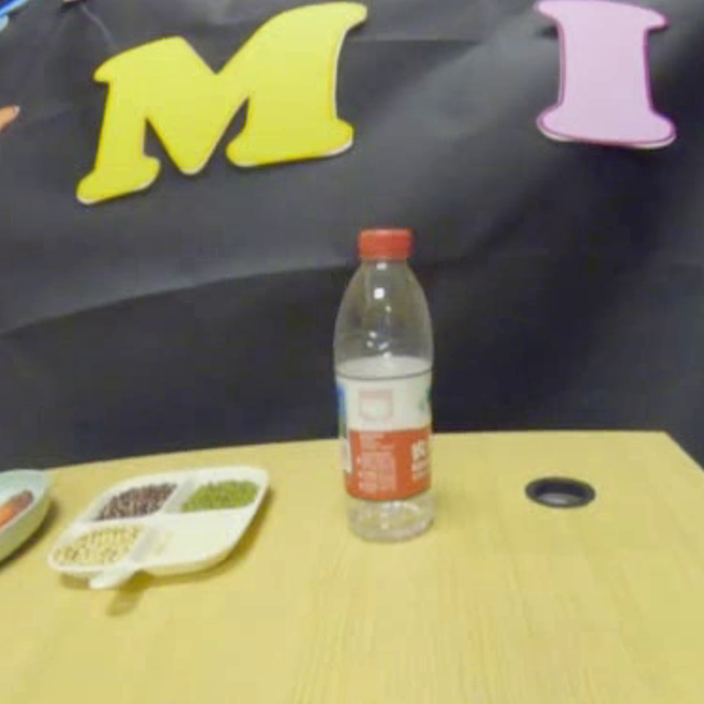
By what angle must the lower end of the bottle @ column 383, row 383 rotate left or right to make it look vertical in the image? Turn it 2° left
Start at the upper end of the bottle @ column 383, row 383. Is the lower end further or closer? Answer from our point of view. Further
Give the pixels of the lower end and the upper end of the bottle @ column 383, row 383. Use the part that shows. column 393, row 540 and column 383, row 229
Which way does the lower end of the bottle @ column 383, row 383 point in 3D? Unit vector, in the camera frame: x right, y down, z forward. (0.06, 0.99, 0.10)
